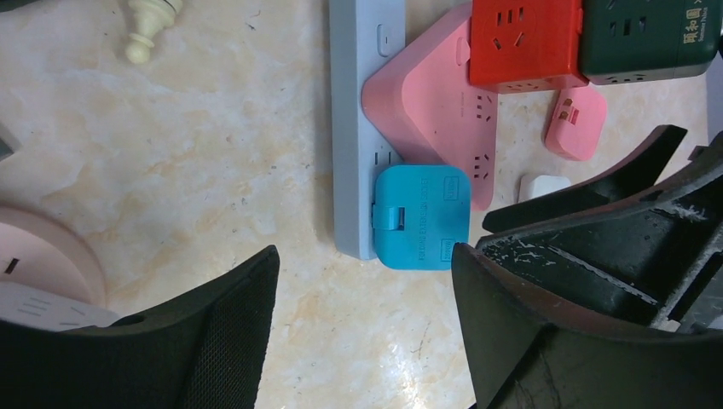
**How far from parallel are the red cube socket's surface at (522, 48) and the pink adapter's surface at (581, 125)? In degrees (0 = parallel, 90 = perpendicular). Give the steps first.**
Normal (right, down, forward): (-0.64, 0.12, -0.76)
Other normal: (0.41, 0.12, -0.90)
Result: 64 degrees.

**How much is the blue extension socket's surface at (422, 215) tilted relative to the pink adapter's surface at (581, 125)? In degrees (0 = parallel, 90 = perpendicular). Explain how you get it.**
Normal (right, down, forward): (-0.04, 0.16, -0.99)
Other normal: (0.41, 0.12, -0.90)
Result: 26 degrees.

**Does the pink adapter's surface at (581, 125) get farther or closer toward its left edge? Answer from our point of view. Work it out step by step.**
Normal (right, down, forward): (0.41, 0.12, -0.90)
Result: Closer.

